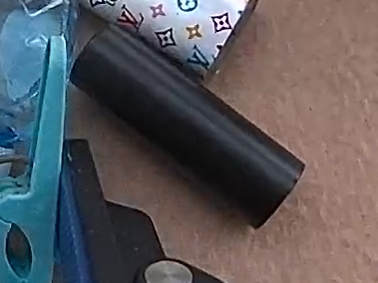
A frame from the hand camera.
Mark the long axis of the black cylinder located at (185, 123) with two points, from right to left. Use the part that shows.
(285, 199) and (84, 46)
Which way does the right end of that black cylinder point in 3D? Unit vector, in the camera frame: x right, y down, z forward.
x=0.79, y=0.61, z=-0.02
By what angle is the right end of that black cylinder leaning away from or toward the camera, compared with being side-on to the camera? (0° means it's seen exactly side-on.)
Toward by 2°.
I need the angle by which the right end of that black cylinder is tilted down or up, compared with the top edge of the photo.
Down by 37°.
